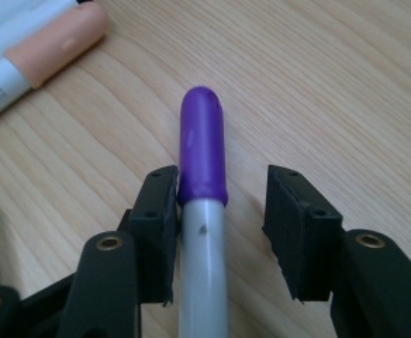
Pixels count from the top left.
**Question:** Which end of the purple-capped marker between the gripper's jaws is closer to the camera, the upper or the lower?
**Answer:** Lower.

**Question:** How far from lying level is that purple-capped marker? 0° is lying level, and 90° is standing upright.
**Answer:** 2°.

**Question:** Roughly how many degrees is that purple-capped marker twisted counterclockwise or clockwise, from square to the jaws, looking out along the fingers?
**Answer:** 0°.

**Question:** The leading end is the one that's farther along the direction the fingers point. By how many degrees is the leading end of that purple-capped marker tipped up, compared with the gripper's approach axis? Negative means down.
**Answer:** 47

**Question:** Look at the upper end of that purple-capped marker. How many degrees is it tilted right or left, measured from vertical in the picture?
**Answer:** 0°.

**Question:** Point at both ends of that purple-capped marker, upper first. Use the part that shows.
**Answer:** (202, 87) and (204, 337)

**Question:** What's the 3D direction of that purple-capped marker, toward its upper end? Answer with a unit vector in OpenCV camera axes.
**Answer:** (-0.01, -0.91, 0.42)

